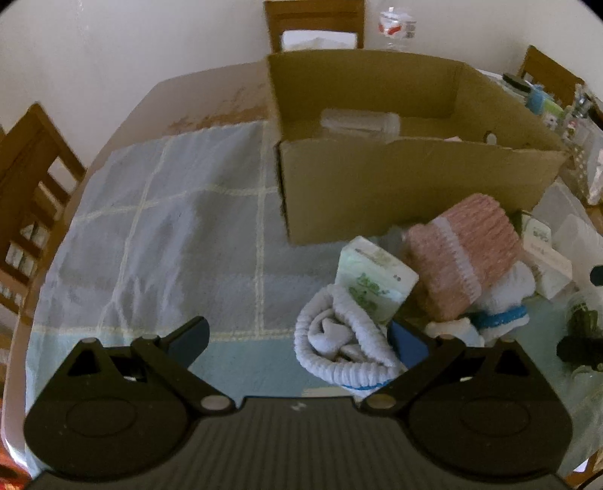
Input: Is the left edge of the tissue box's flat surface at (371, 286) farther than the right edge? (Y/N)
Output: Y
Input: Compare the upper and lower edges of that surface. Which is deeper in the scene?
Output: the lower edge
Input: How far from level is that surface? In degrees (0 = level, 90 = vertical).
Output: 71 degrees
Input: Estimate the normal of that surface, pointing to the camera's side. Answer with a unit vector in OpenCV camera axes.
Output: (-0.59, 0.43, -0.68)
